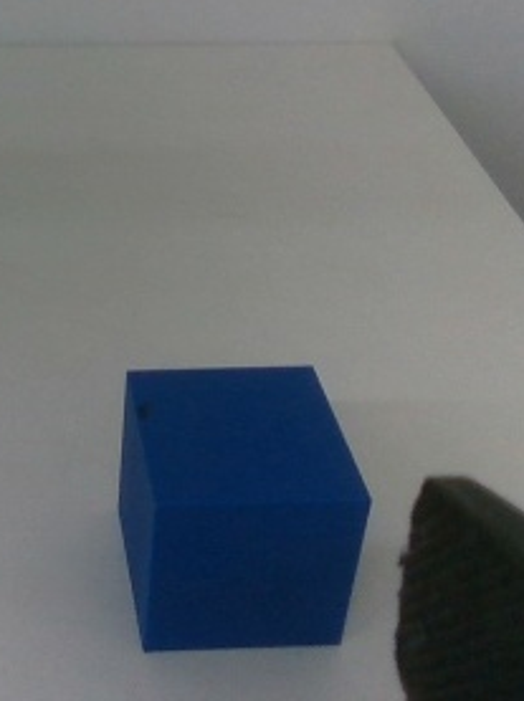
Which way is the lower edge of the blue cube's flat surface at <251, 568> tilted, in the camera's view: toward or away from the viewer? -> Away from the viewer
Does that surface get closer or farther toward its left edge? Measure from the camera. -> Closer
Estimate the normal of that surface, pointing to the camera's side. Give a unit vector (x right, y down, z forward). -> (0.22, 0.61, -0.76)
